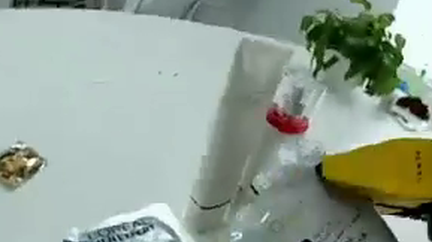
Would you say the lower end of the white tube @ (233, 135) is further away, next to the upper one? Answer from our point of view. yes
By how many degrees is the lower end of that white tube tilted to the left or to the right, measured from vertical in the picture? 19° left
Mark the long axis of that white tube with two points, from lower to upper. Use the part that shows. (202, 234) and (271, 38)
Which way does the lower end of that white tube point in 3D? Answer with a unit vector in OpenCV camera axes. [-0.28, 0.88, 0.39]
